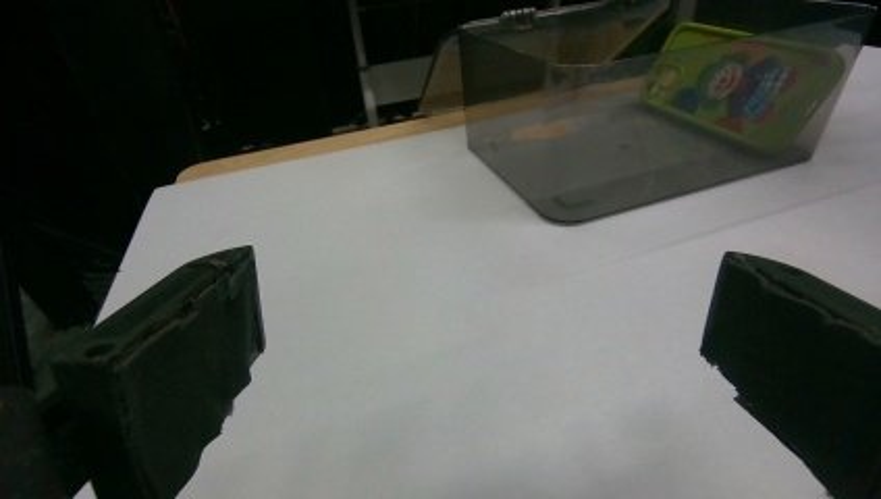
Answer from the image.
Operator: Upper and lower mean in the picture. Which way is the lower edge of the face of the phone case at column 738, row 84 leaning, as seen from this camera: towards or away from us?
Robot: away
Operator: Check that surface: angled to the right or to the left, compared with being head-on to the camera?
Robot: right
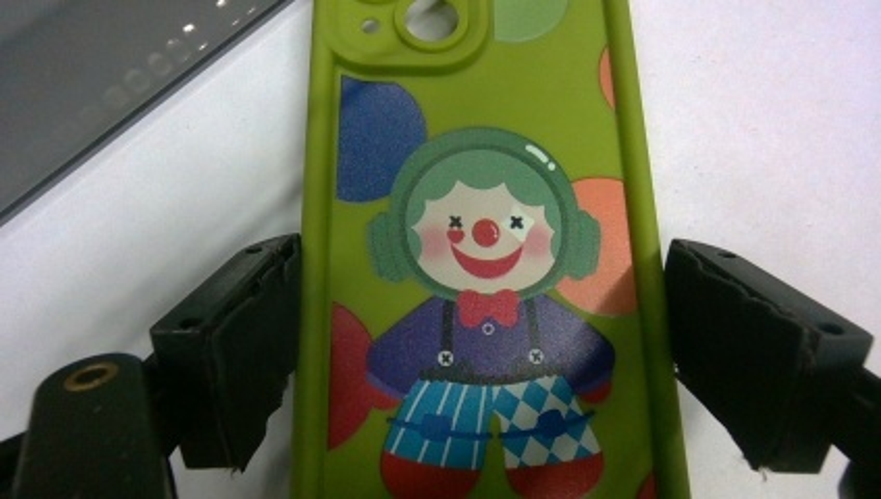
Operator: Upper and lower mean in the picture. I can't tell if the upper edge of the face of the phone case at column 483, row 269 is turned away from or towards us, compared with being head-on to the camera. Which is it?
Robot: away
